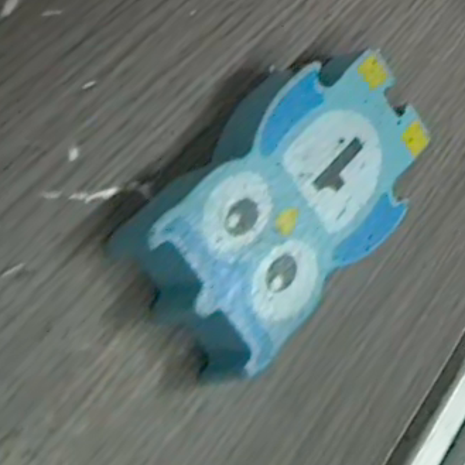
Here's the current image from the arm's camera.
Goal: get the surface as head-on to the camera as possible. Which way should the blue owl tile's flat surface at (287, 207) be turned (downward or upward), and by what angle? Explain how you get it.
Normal (right, down, forward): [0.50, -0.03, -0.87]
Result: turn it down by 3 degrees
